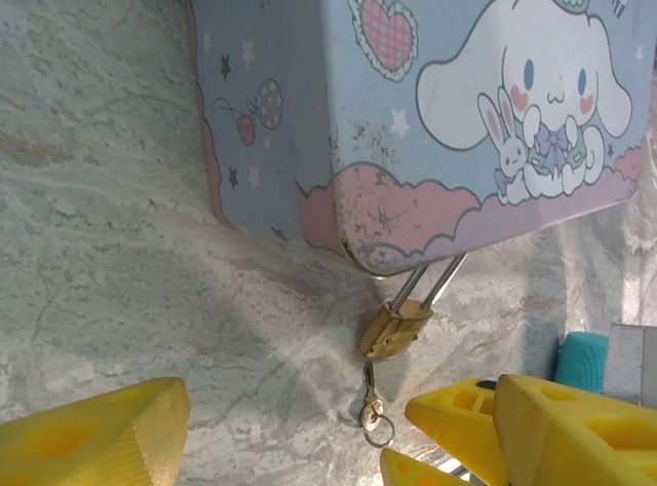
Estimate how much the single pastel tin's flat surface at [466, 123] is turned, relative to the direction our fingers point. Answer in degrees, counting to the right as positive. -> 39
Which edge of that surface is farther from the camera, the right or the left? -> Right
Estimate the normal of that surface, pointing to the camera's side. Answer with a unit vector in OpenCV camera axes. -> (0.59, 0.12, -0.80)
